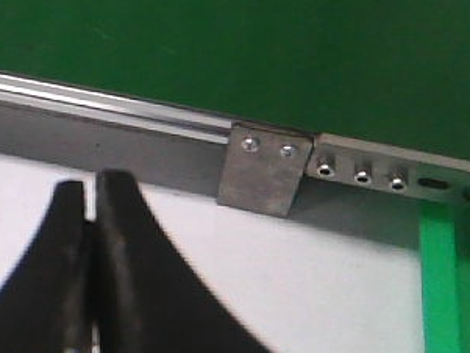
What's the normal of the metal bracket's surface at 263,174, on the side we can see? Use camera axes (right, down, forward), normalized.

(-0.12, 0.86, -0.49)

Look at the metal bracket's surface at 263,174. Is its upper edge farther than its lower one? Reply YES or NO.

NO

